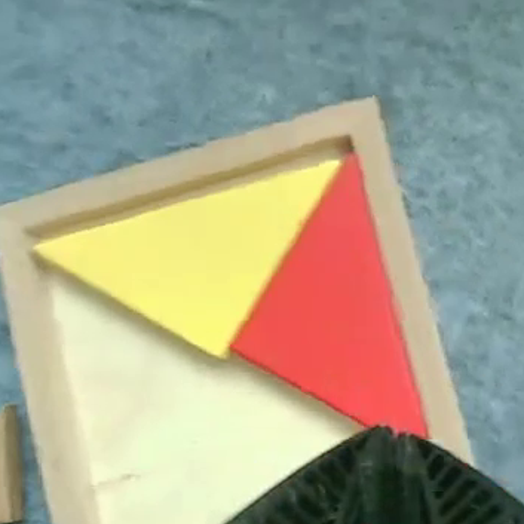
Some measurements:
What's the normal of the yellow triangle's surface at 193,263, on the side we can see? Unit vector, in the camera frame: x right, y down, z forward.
(-0.29, -0.21, -0.93)

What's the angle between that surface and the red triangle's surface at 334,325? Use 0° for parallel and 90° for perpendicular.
2°

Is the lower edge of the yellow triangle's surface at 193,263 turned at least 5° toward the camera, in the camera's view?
Yes

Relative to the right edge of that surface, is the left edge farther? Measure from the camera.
Yes

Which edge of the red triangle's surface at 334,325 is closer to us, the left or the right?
The right edge

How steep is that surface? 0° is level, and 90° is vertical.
2°

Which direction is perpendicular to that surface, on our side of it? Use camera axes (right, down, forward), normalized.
(-0.27, -0.19, -0.94)

